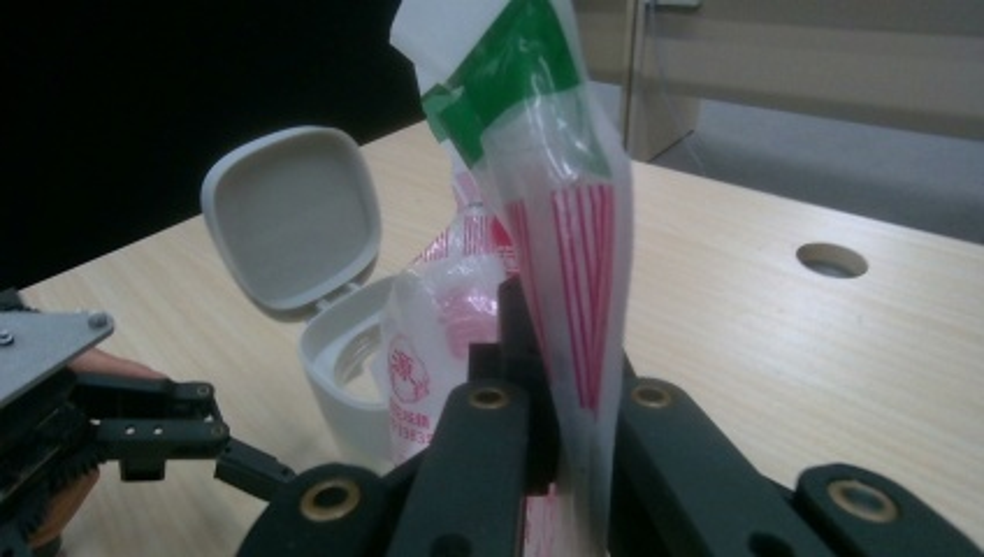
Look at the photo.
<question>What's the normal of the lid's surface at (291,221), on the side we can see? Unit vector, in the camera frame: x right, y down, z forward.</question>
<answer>[0.76, 0.37, -0.53]</answer>
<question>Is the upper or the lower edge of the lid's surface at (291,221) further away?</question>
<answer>Lower.</answer>
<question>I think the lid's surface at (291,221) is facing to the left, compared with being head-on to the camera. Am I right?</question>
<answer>No.</answer>
